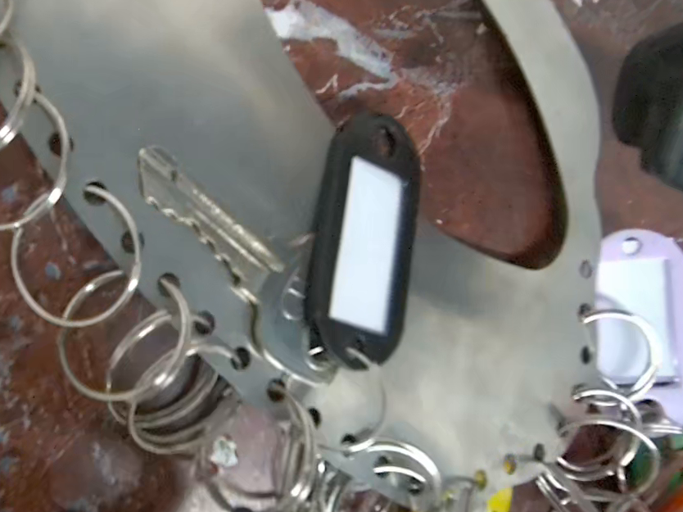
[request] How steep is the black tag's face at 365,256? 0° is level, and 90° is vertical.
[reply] 4°
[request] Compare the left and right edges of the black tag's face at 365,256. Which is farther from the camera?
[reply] right
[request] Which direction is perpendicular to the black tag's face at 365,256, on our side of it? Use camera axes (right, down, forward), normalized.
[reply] [0.62, -0.04, -0.79]
